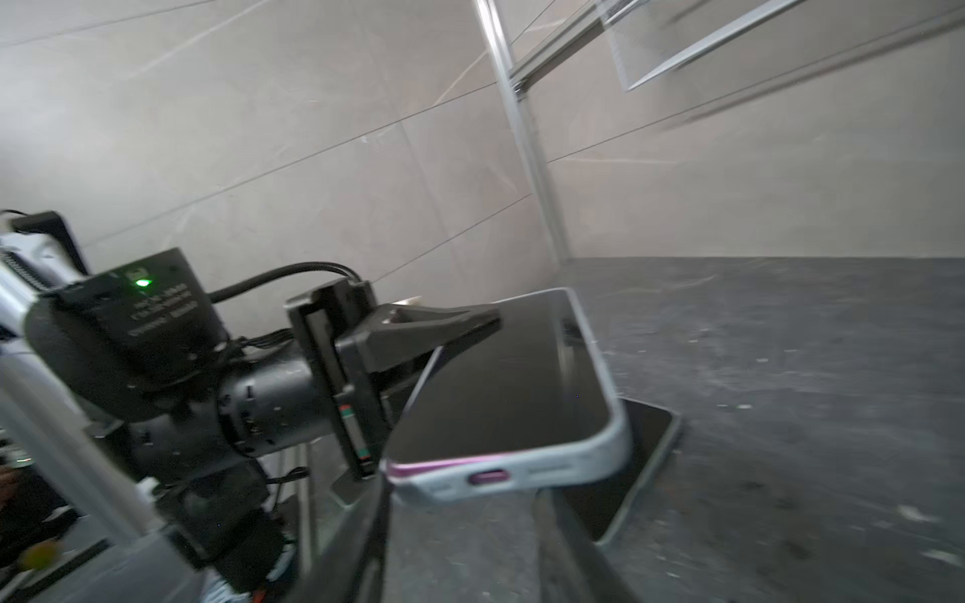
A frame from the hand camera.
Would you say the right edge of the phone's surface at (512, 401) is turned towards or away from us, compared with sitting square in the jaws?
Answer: towards
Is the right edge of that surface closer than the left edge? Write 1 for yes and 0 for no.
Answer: 1
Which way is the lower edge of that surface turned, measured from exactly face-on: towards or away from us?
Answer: towards
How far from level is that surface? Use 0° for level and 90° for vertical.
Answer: 9 degrees
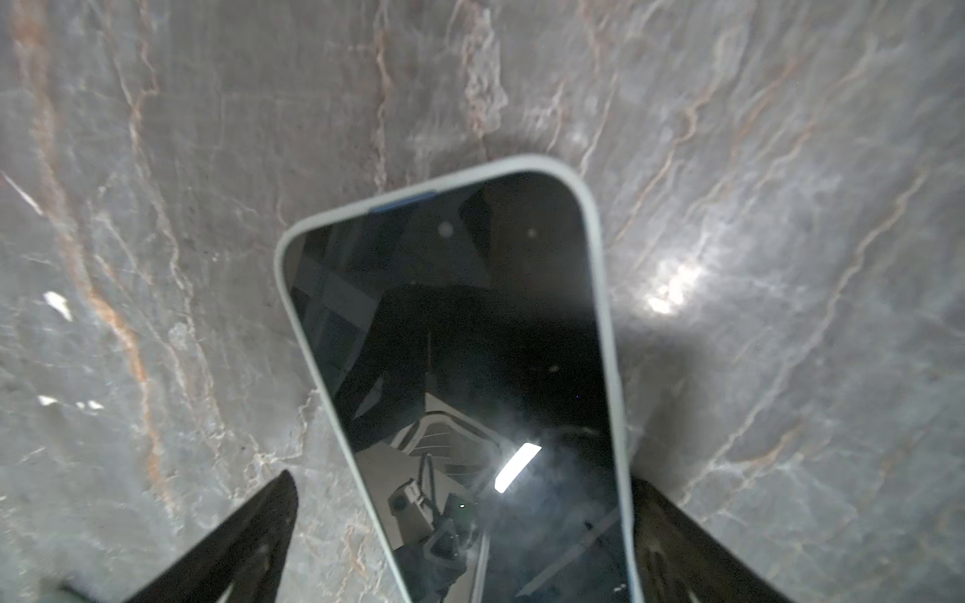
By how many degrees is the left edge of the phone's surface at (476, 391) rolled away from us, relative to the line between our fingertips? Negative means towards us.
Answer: 14
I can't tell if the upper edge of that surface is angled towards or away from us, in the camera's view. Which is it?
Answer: towards
